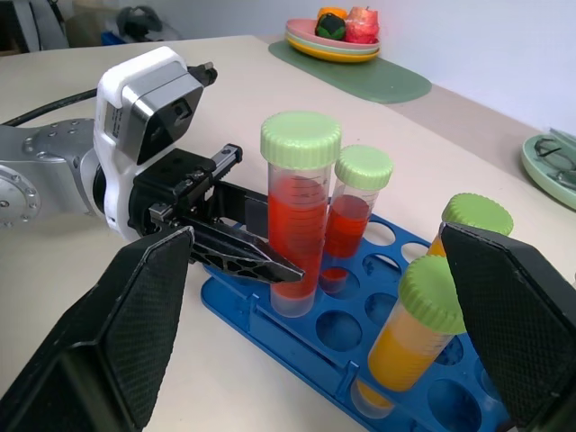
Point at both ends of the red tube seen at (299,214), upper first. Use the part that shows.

(298,111) and (300,317)

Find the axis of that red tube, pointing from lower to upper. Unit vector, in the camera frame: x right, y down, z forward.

x=-0.03, y=-0.75, z=-0.66

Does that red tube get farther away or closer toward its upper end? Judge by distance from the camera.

Closer

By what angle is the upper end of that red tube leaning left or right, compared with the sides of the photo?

1° left

